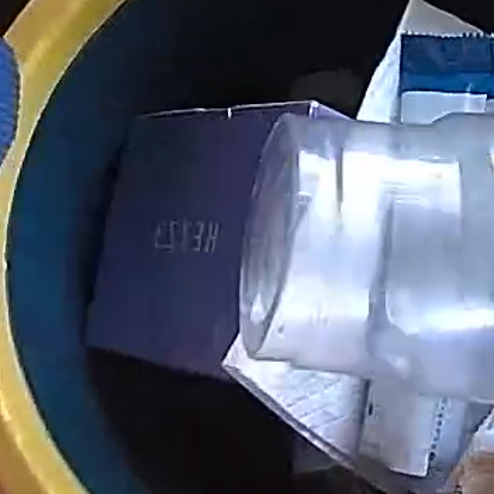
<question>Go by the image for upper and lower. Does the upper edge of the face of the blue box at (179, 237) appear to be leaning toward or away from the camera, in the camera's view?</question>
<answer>Away from the camera.</answer>
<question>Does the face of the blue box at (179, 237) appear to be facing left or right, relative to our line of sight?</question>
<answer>Left.</answer>
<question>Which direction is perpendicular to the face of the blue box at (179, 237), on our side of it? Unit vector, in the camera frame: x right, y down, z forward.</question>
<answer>x=-0.72, y=-0.14, z=-0.68</answer>
